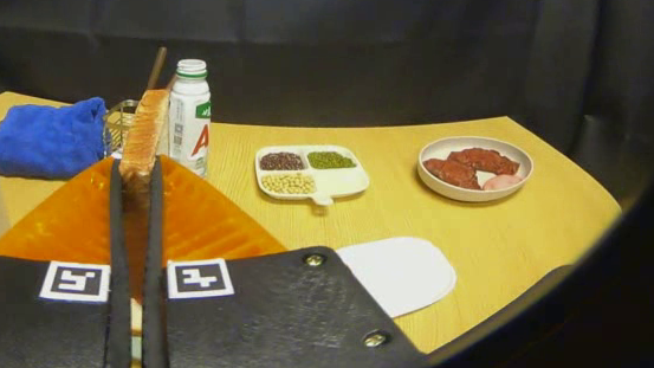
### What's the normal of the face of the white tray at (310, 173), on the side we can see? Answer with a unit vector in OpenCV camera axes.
(0.15, -0.79, -0.59)

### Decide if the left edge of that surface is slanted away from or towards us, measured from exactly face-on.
towards

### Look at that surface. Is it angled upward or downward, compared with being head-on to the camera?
up

